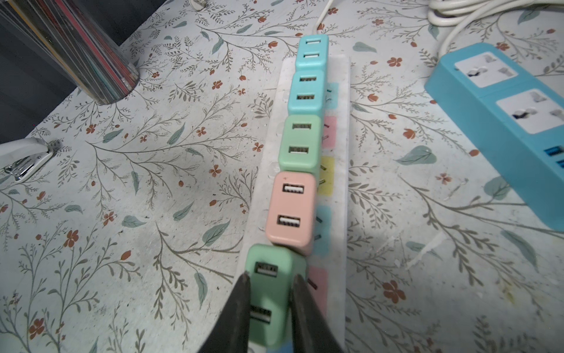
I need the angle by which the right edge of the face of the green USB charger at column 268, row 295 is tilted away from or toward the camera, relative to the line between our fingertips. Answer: toward the camera by 12°
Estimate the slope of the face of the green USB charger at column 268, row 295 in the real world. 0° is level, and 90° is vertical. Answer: 0°
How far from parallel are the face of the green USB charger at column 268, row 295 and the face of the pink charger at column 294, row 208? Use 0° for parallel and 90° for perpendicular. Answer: 0°
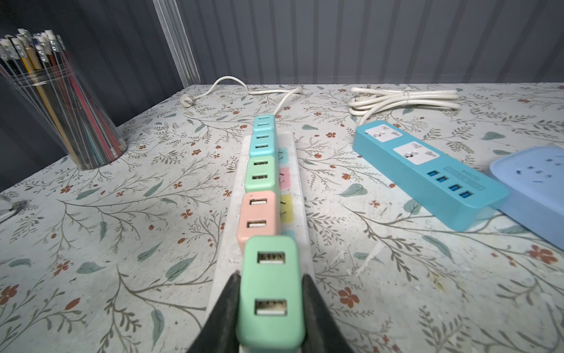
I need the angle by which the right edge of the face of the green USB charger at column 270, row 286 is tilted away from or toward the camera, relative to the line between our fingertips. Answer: toward the camera by 1°
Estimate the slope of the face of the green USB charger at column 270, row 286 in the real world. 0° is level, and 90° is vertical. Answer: 9°
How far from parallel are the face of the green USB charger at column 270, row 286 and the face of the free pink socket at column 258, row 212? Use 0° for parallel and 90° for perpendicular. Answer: 8°
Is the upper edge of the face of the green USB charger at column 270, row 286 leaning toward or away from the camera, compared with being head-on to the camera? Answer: away from the camera
